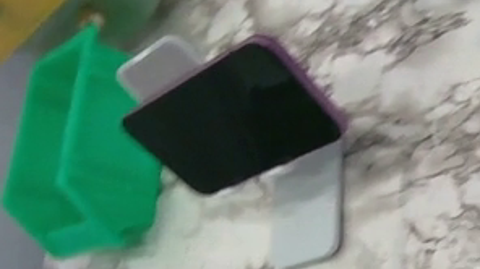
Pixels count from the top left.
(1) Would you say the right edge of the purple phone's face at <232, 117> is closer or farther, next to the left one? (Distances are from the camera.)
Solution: Closer
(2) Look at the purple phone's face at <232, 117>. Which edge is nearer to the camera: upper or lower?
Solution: Upper
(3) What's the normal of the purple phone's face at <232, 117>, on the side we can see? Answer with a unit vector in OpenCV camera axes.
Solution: x=-0.44, y=0.65, z=-0.62
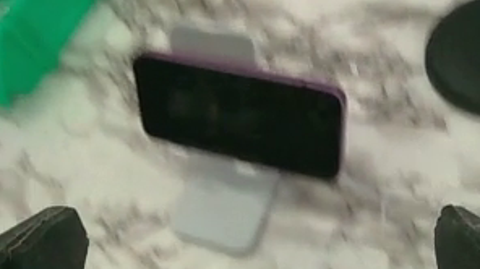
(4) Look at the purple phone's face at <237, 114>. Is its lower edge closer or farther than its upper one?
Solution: Farther
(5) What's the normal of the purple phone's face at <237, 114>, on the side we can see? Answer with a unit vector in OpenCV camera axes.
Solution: x=-0.44, y=0.54, z=-0.71
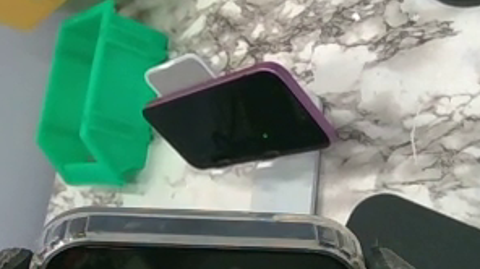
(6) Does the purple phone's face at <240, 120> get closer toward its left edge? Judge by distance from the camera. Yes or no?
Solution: No
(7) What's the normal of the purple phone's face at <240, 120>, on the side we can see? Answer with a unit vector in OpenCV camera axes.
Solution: x=-0.42, y=0.73, z=-0.53
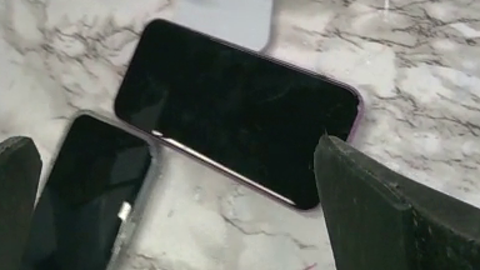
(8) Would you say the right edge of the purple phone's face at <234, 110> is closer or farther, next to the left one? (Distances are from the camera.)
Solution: Closer
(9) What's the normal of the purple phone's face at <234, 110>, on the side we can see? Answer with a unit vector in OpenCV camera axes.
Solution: x=-0.29, y=-0.16, z=-0.94
